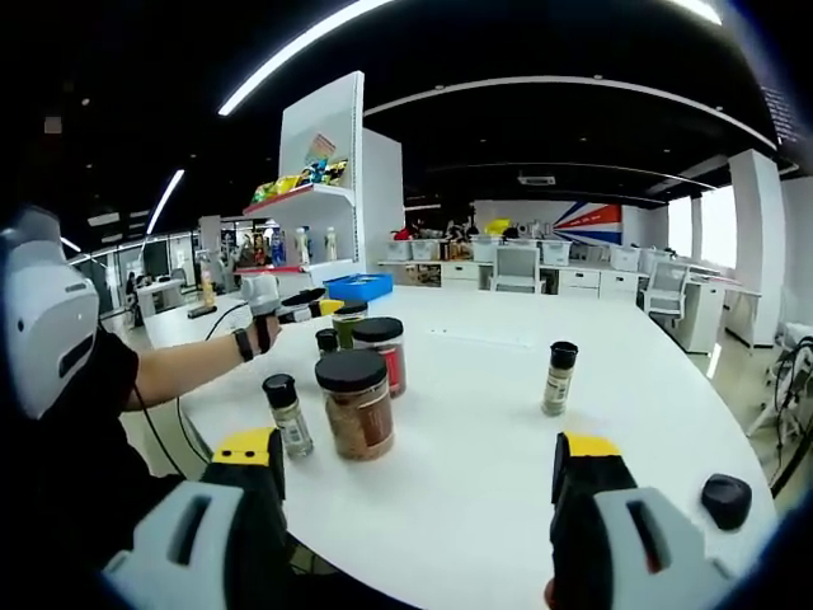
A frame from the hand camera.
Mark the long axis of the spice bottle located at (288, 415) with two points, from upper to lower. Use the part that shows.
(275, 374) and (304, 456)

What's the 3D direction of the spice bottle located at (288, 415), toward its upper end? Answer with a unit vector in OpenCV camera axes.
x=-0.07, y=-0.97, z=-0.24

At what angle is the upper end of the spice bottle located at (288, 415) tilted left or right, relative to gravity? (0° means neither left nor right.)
left by 1°

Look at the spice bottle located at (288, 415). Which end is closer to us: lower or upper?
upper

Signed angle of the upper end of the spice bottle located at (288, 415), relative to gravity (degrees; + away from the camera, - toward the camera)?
1

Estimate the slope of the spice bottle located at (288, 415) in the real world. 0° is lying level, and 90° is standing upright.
89°

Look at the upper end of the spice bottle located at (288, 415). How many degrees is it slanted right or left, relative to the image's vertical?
left by 20°

